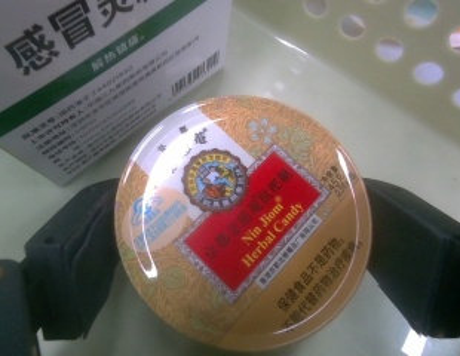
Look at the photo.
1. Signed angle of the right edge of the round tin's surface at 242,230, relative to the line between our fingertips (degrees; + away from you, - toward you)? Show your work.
Normal (right, down, forward): x=0.11, y=-0.24, z=-0.96
Line between the fingertips: x=1.00, y=0.00, z=0.07
Result: 2
